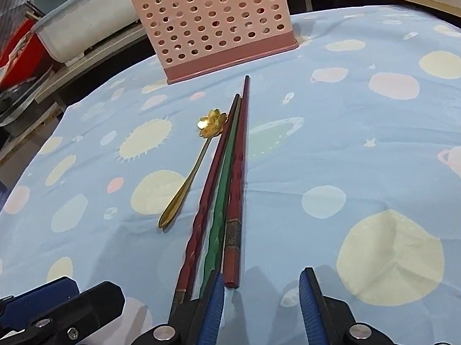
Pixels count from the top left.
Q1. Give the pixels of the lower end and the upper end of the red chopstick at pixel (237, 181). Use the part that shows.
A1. (229, 288) and (247, 76)

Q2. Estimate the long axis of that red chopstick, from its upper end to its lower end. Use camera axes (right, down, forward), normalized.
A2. (-0.07, 0.68, -0.73)

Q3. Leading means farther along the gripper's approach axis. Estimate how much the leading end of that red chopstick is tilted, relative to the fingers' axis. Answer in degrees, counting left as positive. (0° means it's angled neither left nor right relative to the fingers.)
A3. 0

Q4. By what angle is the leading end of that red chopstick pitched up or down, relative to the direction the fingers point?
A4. Up by 35 deg

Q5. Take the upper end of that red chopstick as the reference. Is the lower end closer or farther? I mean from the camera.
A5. Closer

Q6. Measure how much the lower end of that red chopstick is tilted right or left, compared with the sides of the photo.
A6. Left by 5 deg

